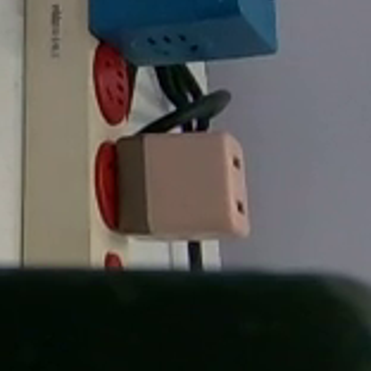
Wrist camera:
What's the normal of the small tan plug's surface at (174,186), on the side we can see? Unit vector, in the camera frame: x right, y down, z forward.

x=-0.26, y=-0.14, z=-0.95

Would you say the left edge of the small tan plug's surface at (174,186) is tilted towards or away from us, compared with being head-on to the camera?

away from us

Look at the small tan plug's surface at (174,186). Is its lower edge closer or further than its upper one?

closer

